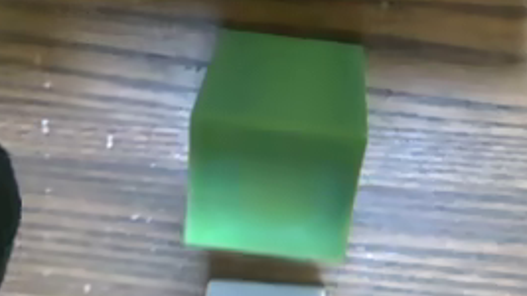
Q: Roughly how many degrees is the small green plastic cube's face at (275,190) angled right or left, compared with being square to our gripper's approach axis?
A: Left by 2 degrees
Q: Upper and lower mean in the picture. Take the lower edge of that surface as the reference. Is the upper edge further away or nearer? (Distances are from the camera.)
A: Nearer
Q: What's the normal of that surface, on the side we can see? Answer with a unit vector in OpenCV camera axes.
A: (-0.10, 0.59, -0.80)
